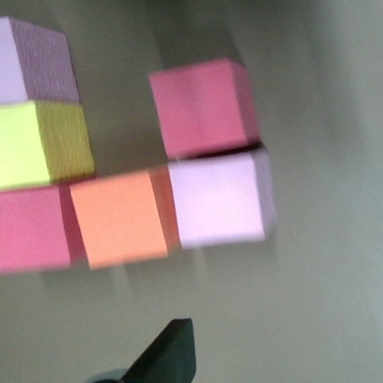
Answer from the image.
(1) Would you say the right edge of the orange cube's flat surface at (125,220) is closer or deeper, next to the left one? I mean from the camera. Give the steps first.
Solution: Normal (right, down, forward): (-0.33, 0.14, -0.93)
Result: Closer
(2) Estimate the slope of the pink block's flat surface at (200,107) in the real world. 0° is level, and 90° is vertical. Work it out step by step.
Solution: Normal (right, down, forward): (-0.31, 0.15, -0.94)
Up: (-0.33, 0.15, -0.93)
Result: 1 deg
